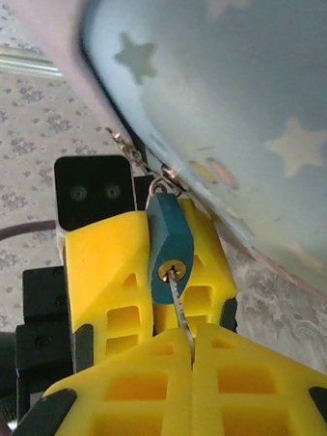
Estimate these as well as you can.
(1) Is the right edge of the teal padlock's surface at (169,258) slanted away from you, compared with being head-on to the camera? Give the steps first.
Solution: Normal (right, down, forward): (0.10, 0.48, -0.87)
Result: Yes.
